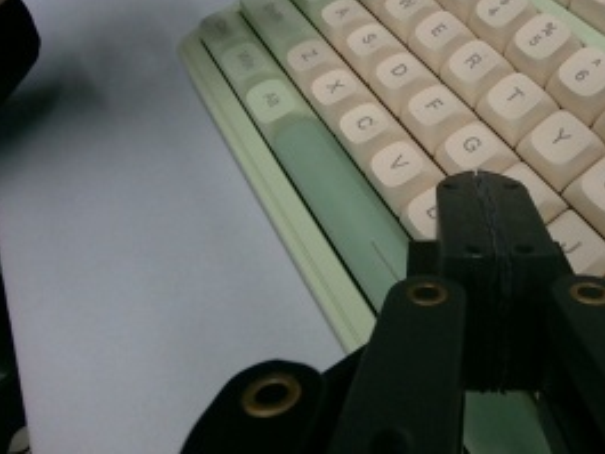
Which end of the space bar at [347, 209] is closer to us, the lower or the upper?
Lower
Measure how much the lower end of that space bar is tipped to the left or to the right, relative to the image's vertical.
Right by 32°
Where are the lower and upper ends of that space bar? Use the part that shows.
[400, 294] and [293, 123]
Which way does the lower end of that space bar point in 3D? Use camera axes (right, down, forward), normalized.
[0.39, 0.73, -0.57]
